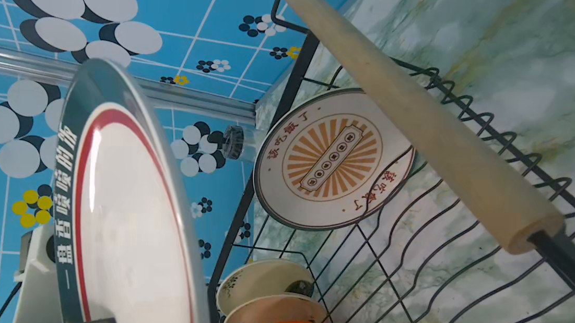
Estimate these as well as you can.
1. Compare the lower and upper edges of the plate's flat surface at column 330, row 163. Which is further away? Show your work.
Normal (right, down, forward): (0.16, 0.59, -0.79)
Result: the lower edge
